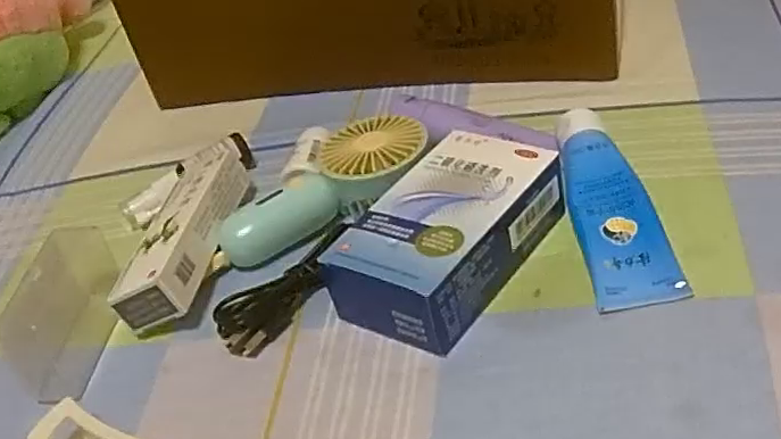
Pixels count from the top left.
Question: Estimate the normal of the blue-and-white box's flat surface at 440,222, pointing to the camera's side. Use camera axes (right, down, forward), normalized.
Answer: (-0.20, -0.78, -0.59)

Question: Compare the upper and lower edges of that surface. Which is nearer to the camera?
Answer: Lower.

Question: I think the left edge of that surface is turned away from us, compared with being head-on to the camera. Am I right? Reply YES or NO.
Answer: YES

